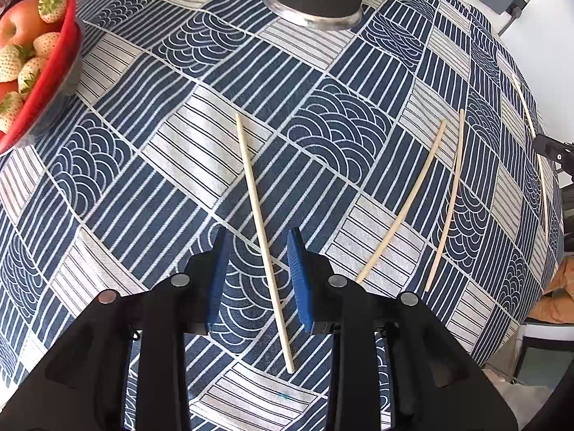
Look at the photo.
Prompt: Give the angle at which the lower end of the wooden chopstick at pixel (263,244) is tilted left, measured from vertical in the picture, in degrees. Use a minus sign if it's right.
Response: -12

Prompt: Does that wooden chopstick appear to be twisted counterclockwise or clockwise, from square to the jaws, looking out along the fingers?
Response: counterclockwise

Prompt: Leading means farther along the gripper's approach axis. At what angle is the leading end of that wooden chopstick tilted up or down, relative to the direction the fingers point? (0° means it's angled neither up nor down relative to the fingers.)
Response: 59° up

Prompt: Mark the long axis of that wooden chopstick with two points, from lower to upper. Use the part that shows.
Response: (291,373) and (236,112)

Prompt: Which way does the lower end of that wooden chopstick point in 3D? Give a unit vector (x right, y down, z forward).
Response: [0.22, 0.97, -0.07]

